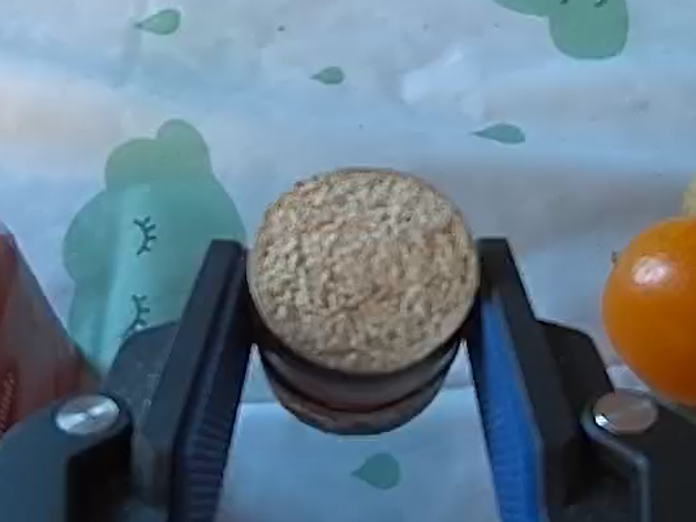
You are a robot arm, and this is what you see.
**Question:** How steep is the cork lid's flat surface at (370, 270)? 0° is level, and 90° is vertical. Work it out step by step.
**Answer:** Normal (right, down, forward): x=0.00, y=-0.41, z=-0.91
Up: x=-0.02, y=-0.56, z=-0.83
Result: 10 degrees

